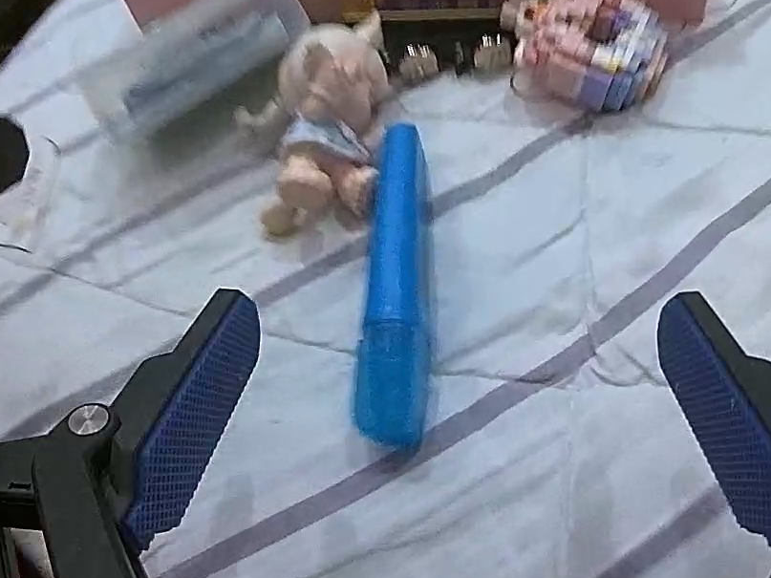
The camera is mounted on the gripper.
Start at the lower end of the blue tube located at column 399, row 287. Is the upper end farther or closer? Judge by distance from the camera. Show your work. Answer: Ends: upper column 408, row 124; lower column 393, row 448
Axis, lower to upper (right, down, forward): x=0.06, y=-0.90, z=0.43
Result: farther
